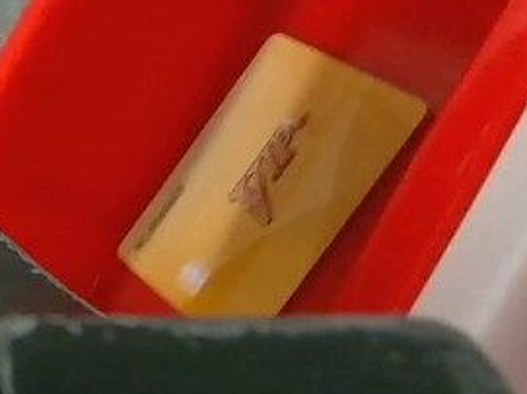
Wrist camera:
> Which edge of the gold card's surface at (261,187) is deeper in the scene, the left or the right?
left
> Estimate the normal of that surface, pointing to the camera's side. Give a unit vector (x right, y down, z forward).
[-0.40, -0.27, -0.88]
